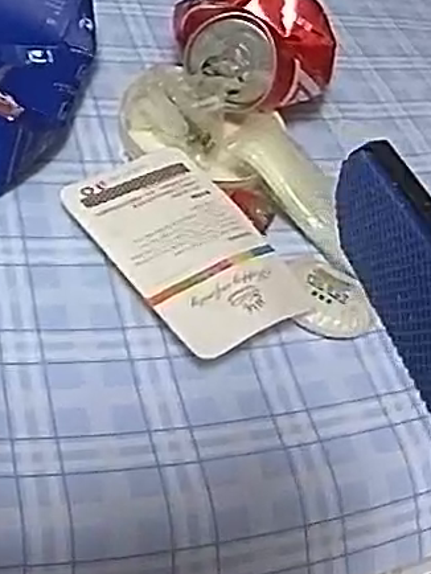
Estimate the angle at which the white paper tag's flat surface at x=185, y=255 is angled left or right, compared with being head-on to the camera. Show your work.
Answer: Normal (right, down, forward): [0.20, -0.62, -0.76]
Result: 13 degrees right.
